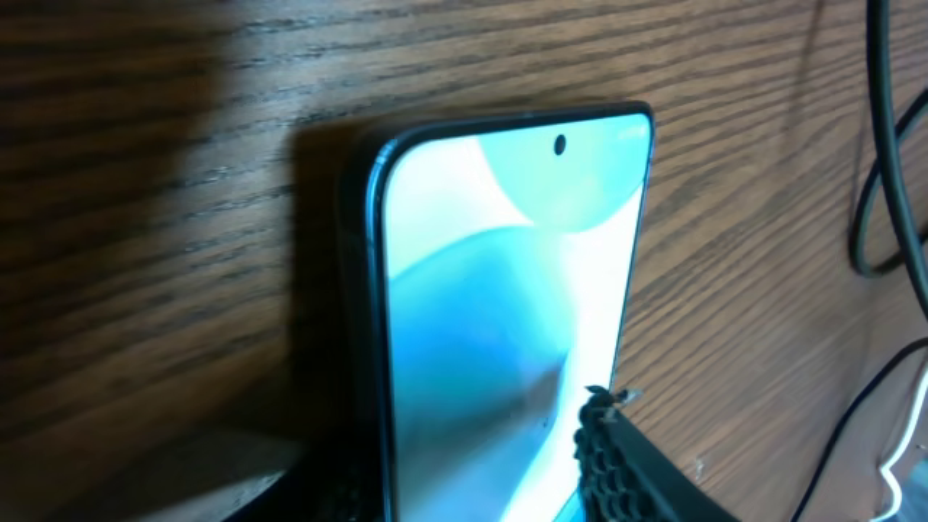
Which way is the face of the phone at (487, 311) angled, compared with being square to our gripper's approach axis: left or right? right
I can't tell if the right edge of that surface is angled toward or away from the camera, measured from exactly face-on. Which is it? away
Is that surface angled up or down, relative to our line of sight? down
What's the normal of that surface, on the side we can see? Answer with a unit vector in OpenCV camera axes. x=0.60, y=0.29, z=-0.75
